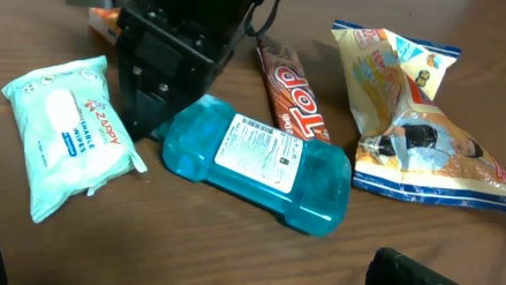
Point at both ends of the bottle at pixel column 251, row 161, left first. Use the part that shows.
column 162, row 121 and column 348, row 205

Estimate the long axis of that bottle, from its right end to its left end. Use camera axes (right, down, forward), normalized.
[-0.91, -0.41, 0.03]

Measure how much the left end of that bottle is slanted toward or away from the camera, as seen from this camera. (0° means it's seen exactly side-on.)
1° away from the camera

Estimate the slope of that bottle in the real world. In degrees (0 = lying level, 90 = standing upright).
3°

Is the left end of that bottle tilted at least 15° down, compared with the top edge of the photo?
No

